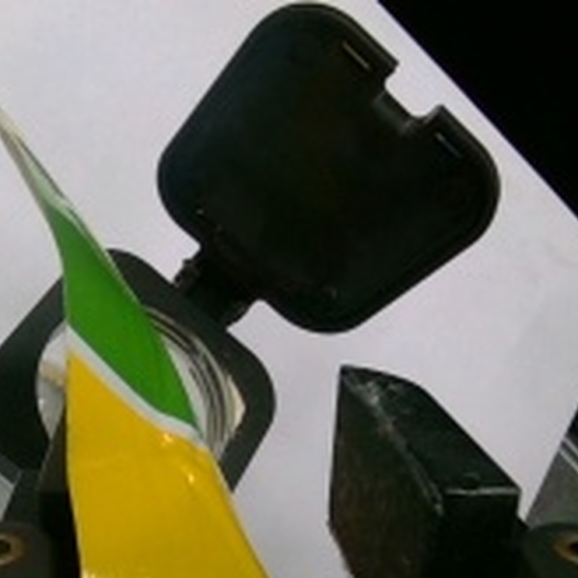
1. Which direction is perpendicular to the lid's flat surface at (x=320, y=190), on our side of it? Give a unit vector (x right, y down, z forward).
[-0.29, 0.54, -0.79]
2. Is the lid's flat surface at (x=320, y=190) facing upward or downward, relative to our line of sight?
Down.
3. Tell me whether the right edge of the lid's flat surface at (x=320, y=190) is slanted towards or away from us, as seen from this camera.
Towards.
